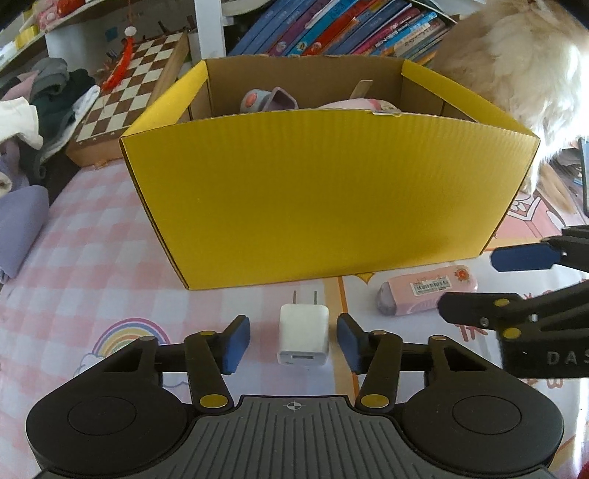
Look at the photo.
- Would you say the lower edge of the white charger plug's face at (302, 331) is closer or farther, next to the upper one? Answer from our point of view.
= closer
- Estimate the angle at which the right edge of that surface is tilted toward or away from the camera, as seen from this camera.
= toward by 1 degree
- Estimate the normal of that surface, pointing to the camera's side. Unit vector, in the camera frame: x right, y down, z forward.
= (-0.05, -0.61, -0.79)
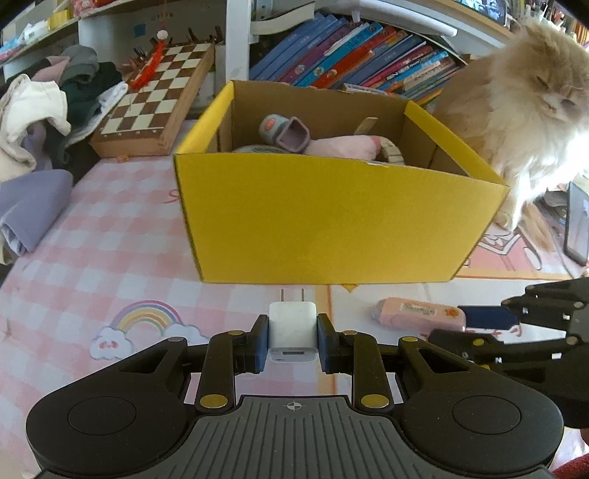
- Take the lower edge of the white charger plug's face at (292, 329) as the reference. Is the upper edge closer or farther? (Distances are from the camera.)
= farther
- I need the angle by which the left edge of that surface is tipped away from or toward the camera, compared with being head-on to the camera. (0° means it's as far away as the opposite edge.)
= away by 3 degrees
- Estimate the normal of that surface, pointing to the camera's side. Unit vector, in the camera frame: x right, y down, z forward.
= (-0.04, -0.70, -0.72)
